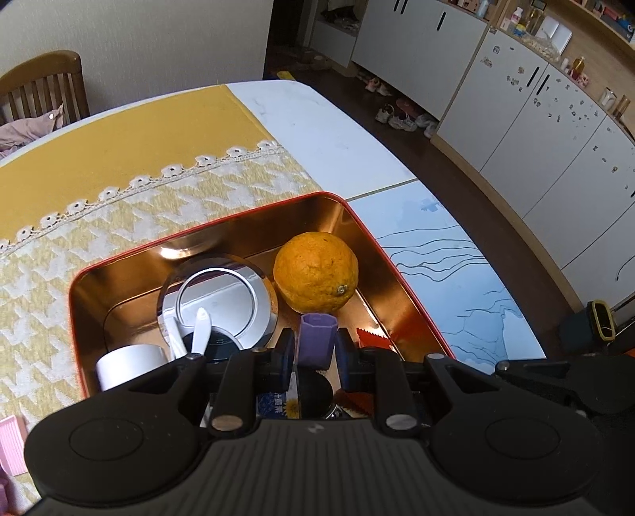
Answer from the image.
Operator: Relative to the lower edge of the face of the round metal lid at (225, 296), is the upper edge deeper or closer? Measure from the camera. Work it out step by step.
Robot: Normal (right, down, forward): [0.26, -0.50, -0.82]
Result: Deeper.
